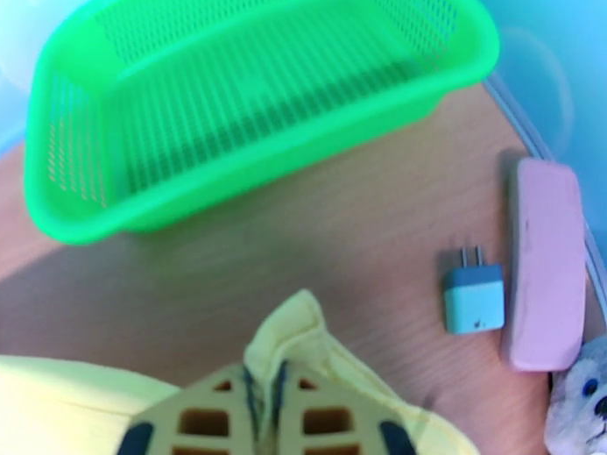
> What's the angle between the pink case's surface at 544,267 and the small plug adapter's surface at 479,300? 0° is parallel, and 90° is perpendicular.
5°
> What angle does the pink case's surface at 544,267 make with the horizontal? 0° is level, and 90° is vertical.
4°
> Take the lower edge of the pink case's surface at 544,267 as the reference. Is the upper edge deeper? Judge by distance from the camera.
yes
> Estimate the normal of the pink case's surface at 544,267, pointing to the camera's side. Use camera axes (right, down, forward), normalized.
[-0.15, -0.33, -0.93]
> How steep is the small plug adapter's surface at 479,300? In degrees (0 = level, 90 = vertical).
1°
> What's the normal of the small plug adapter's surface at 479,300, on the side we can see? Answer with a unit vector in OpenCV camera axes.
[-0.09, -0.27, -0.96]
